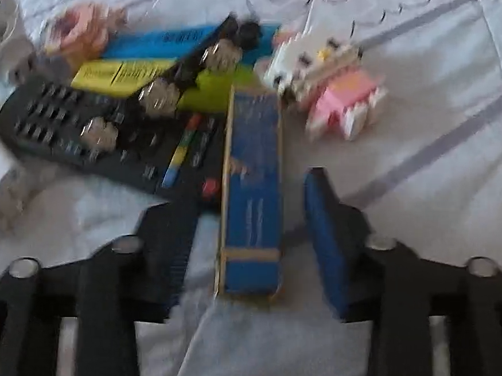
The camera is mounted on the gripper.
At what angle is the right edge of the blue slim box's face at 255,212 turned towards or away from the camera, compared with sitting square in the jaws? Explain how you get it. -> Normal (right, down, forward): (0.12, -0.39, -0.91)
Line between the fingertips: (1.00, 0.00, 0.01)
Result: 7 degrees away from the camera.
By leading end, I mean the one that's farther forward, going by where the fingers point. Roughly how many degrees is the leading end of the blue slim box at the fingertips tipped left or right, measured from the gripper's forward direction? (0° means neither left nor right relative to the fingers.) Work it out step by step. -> Ends: upper 252,84; lower 251,296
Axis, lower to upper (right, down, forward): (0.01, -0.92, 0.40)
Fingers: (0.00, -0.51, 0.86)
Result: 0 degrees.
